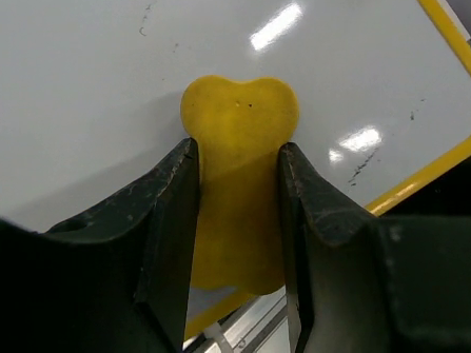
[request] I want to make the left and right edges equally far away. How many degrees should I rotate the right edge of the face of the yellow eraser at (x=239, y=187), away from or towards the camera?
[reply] turn it 7 degrees away from the camera
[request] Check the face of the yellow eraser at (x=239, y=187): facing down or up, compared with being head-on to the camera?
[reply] down
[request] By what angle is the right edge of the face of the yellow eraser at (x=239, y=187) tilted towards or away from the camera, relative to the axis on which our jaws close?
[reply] 4 degrees towards
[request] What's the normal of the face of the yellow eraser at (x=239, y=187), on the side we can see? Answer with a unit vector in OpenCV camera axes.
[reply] x=-0.12, y=0.12, z=-0.99
